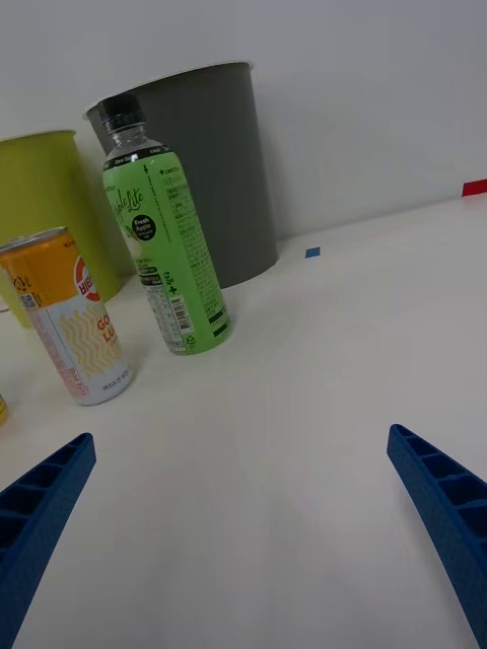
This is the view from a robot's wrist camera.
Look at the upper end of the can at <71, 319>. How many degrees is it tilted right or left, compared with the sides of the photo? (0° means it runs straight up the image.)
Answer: left by 26°
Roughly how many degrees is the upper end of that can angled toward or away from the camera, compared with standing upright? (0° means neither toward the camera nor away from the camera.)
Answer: away by 1°
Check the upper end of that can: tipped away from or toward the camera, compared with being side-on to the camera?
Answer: toward
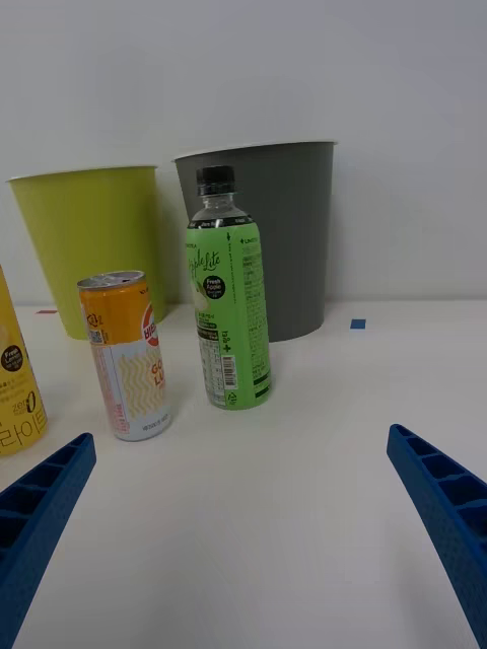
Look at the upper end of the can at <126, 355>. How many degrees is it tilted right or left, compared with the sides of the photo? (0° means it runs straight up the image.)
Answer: left by 11°
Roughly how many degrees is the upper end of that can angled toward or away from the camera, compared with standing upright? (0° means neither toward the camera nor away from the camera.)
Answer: away by 1°
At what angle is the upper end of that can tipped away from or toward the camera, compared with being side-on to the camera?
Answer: toward by 21°
